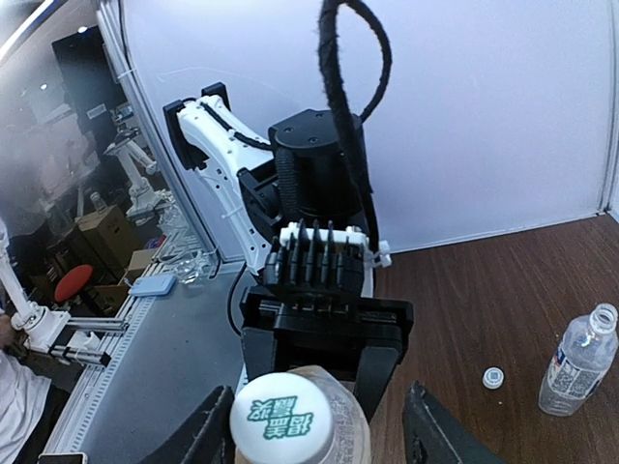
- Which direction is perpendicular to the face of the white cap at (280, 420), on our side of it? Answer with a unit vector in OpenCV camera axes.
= [-0.12, -0.62, -0.78]
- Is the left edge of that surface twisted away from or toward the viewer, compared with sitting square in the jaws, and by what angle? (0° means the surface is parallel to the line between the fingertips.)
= 5 degrees away from the viewer
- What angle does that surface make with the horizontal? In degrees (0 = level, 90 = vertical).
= 19 degrees
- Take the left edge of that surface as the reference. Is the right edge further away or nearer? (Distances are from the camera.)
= nearer
